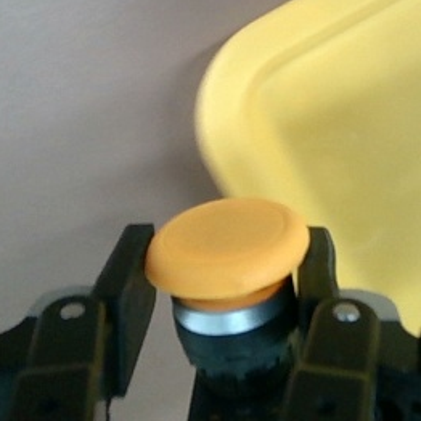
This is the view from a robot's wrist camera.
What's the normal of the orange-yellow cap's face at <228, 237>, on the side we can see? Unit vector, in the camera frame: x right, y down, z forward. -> x=-0.12, y=-0.86, z=-0.50
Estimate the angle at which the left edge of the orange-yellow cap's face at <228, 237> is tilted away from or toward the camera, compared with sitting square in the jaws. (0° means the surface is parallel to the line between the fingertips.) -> away by 4°
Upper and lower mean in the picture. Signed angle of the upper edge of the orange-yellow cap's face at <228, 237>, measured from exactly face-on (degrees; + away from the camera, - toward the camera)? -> 57
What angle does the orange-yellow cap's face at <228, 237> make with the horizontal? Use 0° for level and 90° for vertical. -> 81°
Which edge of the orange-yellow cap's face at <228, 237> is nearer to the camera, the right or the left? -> right
